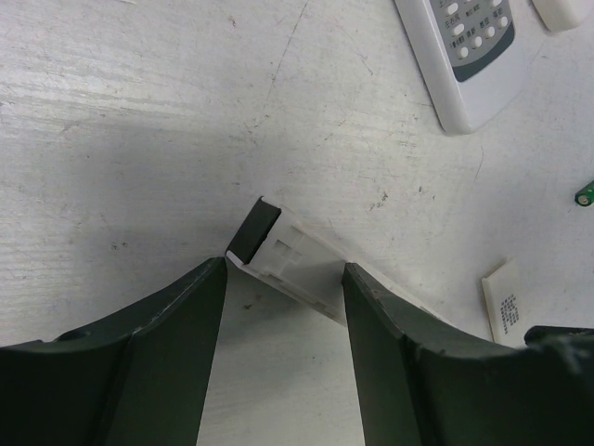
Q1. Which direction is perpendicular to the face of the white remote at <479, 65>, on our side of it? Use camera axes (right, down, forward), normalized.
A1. x=0.43, y=0.22, z=-0.88

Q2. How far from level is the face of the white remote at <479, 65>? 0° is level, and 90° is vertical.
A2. 1°.

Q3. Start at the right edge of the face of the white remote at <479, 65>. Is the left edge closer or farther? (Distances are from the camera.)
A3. Closer.

